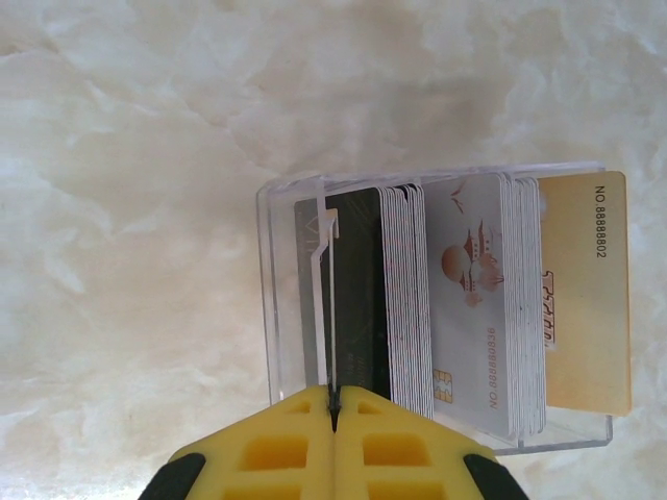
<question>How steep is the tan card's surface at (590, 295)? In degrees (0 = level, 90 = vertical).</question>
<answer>45°</answer>
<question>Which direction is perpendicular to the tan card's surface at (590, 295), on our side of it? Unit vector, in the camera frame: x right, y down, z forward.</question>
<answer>[-0.51, 0.04, -0.86]</answer>
